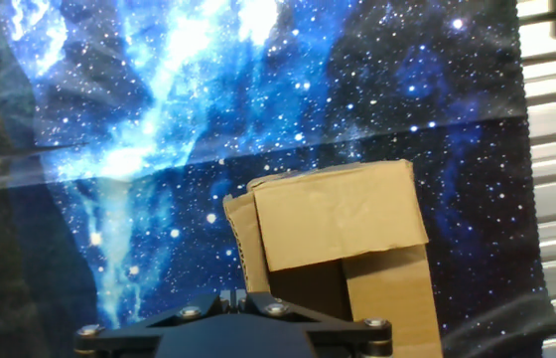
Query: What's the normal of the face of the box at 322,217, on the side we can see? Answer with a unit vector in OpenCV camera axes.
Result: (0.00, -0.21, -0.98)
